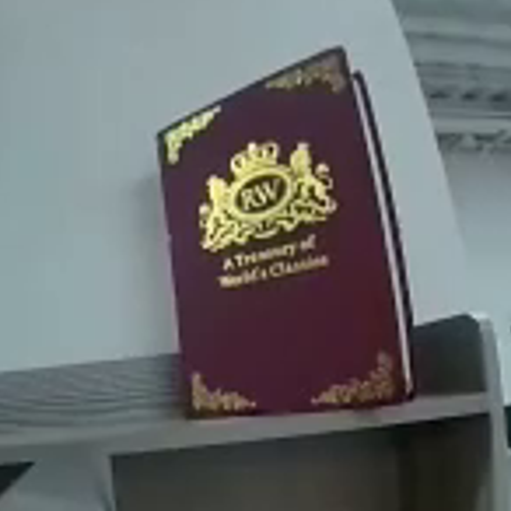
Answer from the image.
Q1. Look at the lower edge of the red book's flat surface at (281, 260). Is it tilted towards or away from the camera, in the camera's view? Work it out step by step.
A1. Normal (right, down, forward): (-0.49, -0.15, -0.86)
Result: towards

